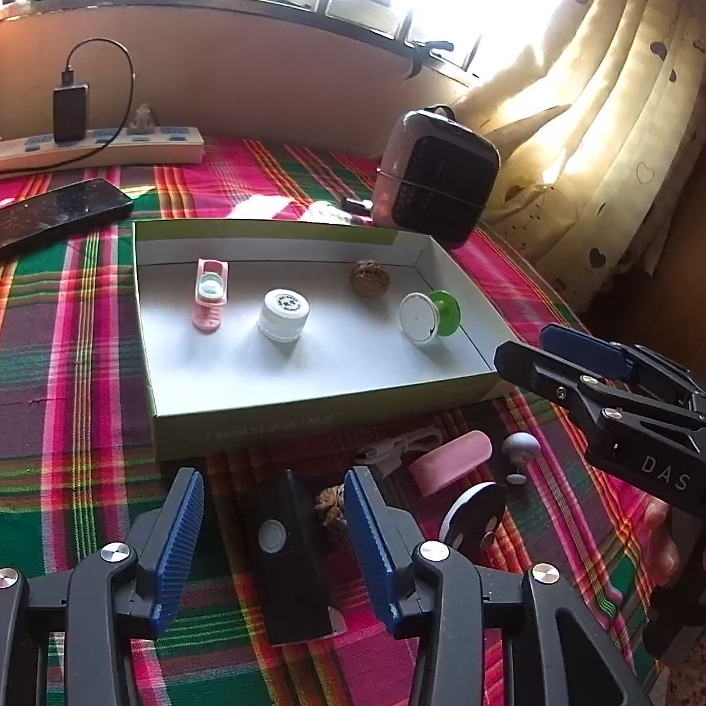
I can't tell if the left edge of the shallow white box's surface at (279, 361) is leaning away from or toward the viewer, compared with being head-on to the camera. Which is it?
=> Toward
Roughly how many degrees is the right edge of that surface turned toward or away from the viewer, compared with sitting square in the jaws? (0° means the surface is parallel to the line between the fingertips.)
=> Away by 12 deg
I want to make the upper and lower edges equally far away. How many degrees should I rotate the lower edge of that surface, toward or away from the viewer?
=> Turn it away from the viewer by 41 deg
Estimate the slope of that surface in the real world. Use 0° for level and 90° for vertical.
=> 1 deg
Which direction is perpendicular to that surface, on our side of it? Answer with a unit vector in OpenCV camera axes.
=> [0.37, -0.65, -0.66]
